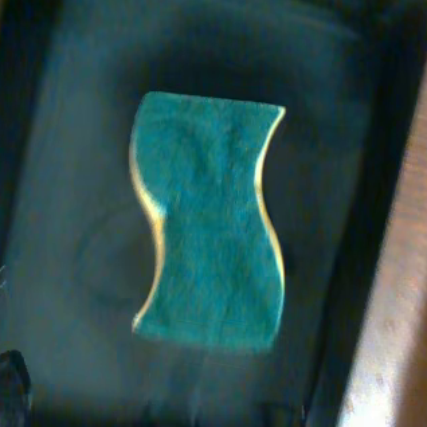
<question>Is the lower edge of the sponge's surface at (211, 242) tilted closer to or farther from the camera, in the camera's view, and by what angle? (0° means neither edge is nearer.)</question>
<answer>7° farther from the camera</answer>
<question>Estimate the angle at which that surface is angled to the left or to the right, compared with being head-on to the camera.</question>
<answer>2° to the left</answer>
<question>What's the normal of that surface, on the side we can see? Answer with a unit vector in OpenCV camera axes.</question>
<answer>[-0.04, 0.05, -1.00]</answer>
